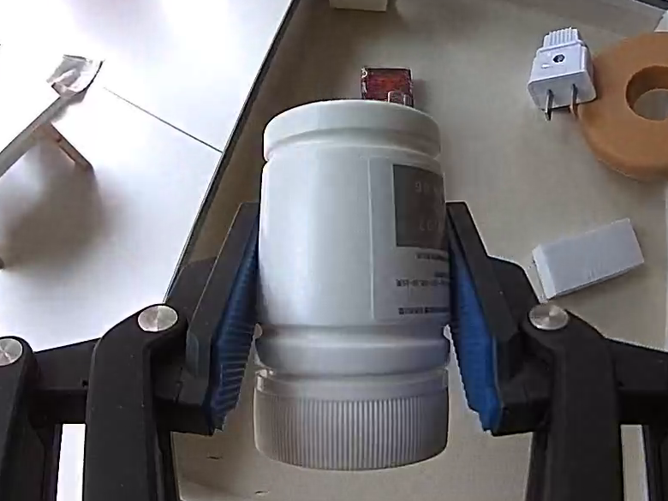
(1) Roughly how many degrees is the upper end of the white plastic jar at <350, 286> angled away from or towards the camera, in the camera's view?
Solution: 3° away
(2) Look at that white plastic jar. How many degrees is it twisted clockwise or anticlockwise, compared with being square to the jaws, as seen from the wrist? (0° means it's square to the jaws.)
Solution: 1° clockwise
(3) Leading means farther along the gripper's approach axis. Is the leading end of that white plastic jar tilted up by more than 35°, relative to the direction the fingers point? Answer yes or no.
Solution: yes
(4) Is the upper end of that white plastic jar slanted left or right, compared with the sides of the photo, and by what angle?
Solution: 0°
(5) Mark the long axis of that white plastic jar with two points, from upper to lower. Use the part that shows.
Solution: <351, 100> and <348, 469>
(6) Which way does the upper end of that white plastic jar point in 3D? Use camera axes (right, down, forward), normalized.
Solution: x=0.02, y=-0.99, z=0.12
